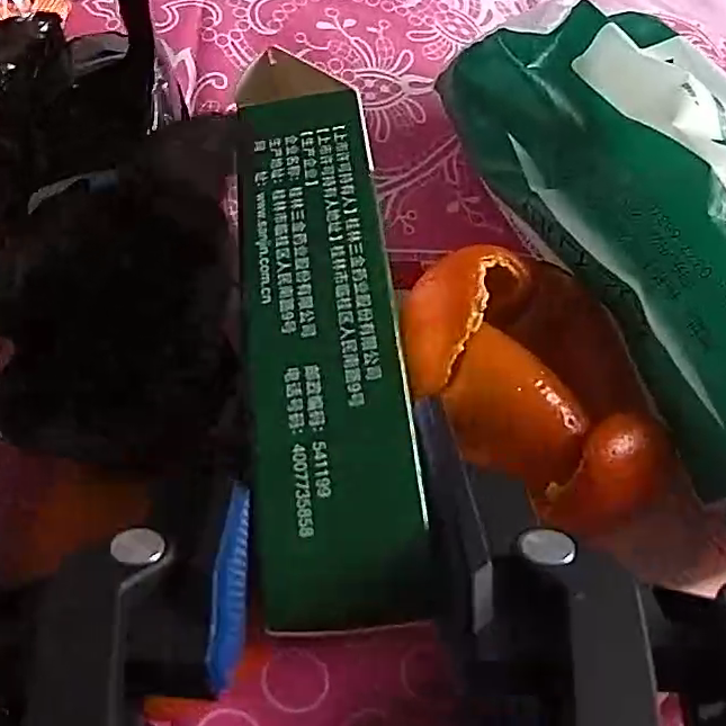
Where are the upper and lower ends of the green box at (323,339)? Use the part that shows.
(295,46) and (354,629)
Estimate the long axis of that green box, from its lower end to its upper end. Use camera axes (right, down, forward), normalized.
[-0.12, -0.94, 0.31]
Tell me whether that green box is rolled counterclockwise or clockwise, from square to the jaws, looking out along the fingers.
Counterclockwise
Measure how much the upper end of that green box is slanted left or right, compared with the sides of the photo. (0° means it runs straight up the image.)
6 degrees left
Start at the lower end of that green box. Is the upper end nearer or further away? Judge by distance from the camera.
Further away
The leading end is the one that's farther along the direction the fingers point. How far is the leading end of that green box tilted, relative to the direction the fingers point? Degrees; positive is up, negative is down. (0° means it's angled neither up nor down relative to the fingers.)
46
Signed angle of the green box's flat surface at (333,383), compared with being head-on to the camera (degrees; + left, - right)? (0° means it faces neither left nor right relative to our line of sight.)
8
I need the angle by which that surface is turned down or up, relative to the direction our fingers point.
43 degrees up
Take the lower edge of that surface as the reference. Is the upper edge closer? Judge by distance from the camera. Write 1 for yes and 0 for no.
0
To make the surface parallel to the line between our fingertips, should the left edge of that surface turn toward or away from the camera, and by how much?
Turn it 7 degrees toward the camera
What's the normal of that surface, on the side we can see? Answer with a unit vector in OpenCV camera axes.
[-0.09, -0.30, -0.95]
